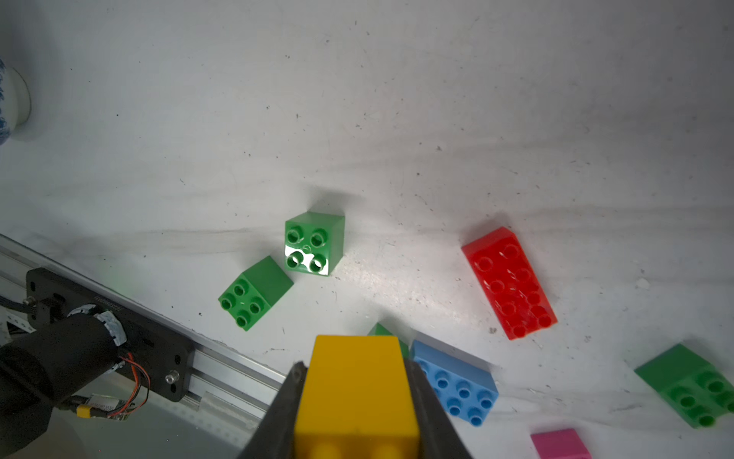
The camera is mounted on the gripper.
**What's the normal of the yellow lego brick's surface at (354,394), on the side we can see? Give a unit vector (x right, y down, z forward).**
[0.04, -0.95, -0.30]

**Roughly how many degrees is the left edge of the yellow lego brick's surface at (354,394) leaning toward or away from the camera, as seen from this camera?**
1 degree toward the camera

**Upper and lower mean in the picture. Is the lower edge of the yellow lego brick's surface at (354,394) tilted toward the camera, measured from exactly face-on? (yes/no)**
Yes

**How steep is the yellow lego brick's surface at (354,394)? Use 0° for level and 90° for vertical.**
86 degrees

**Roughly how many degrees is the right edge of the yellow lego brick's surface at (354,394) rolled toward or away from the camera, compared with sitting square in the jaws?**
1 degree away from the camera

